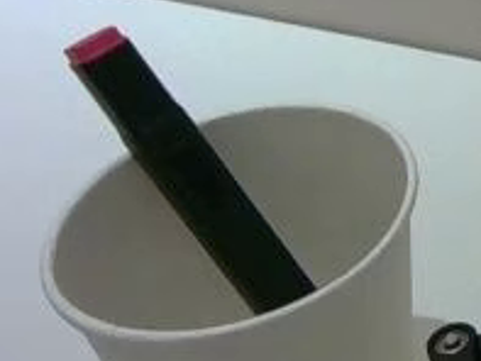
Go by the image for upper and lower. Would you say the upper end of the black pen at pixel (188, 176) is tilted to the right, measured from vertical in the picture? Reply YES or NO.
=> NO
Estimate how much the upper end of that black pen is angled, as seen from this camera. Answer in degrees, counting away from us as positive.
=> -1
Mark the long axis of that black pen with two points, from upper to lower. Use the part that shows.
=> (85, 39) and (288, 307)
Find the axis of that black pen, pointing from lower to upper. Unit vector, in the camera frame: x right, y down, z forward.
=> x=-0.57, y=-0.82, z=-0.04
